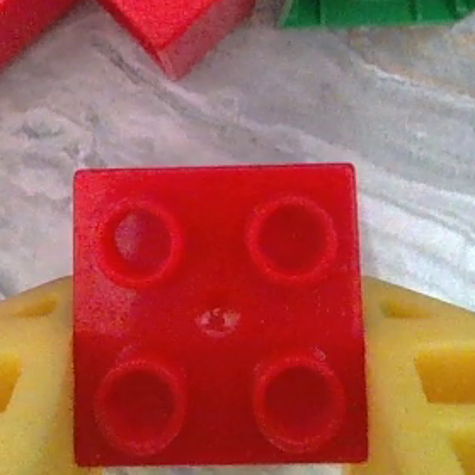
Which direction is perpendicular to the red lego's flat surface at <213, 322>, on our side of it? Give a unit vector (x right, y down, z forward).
(0.01, 0.15, -0.99)
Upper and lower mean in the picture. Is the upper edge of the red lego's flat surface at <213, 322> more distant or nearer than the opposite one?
nearer
